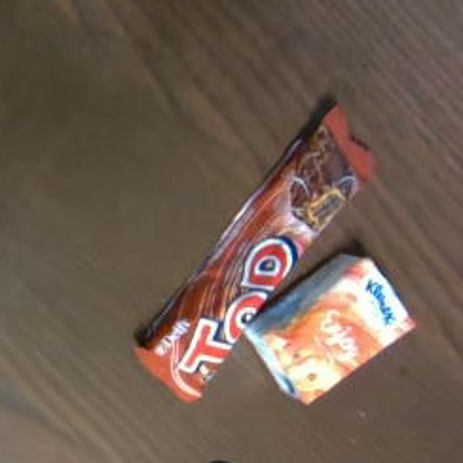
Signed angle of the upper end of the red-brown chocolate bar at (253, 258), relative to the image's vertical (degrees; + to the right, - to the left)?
36
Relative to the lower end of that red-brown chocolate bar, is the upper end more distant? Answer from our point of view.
yep
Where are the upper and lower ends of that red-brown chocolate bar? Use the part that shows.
(360, 113) and (161, 384)
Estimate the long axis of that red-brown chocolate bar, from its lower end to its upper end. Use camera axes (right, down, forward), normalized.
(0.51, -0.80, 0.30)
